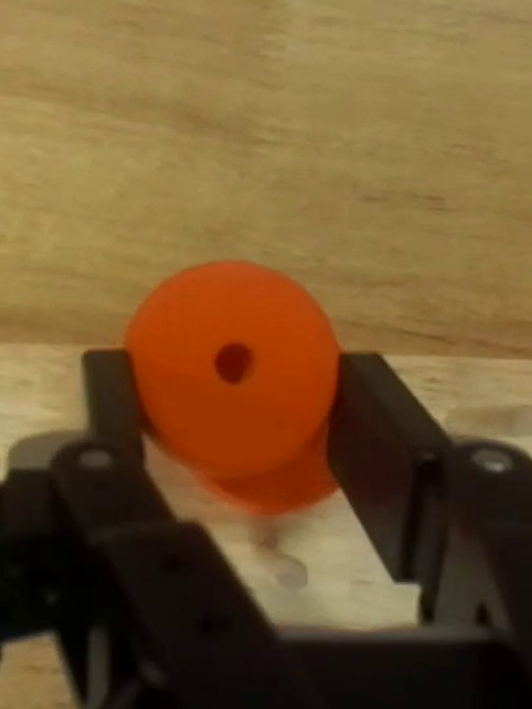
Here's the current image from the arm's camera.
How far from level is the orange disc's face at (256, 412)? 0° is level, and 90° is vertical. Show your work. Normal (right, down, forward): (0.12, -0.11, -0.99)
Up: (0.25, -0.09, -0.96)
Result: 8°
